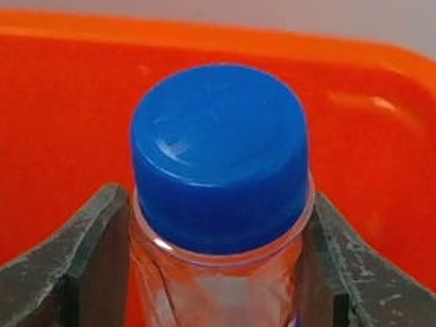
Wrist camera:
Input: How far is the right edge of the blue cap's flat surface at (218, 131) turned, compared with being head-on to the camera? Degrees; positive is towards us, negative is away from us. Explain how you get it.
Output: Normal (right, down, forward): (-0.01, -0.61, -0.79)
Result: 0
